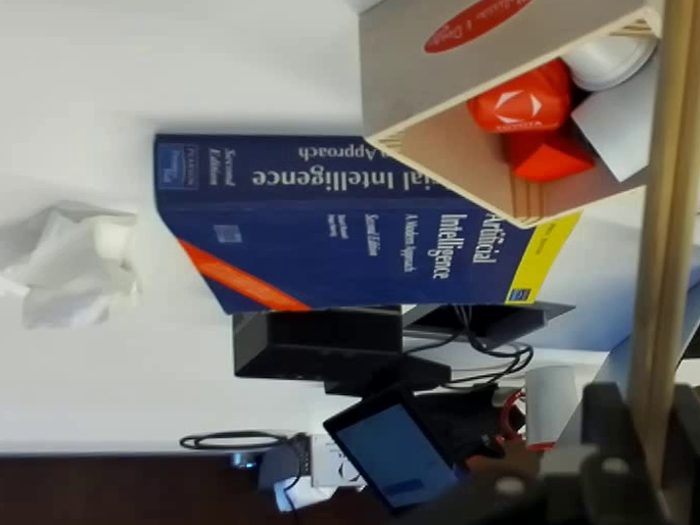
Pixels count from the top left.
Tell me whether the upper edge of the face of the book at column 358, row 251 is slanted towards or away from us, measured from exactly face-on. towards us
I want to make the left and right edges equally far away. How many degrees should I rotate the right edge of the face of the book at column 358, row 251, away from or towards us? turn it towards us by 6°
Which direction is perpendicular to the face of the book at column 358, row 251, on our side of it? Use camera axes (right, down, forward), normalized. [0.04, 0.92, -0.38]
